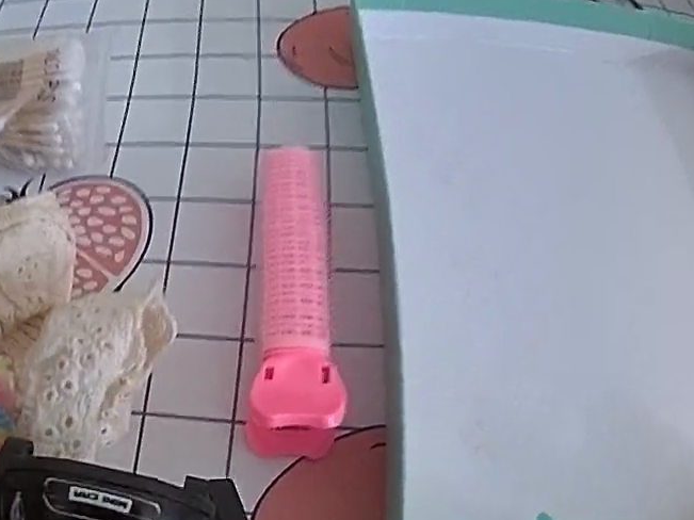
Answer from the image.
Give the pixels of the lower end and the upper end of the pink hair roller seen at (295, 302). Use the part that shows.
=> (295, 458) and (287, 146)
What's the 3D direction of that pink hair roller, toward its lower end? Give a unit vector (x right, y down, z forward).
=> [0.07, 0.80, -0.59]
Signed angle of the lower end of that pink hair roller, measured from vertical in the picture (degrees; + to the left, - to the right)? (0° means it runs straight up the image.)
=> -2
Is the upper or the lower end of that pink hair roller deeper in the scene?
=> The upper end
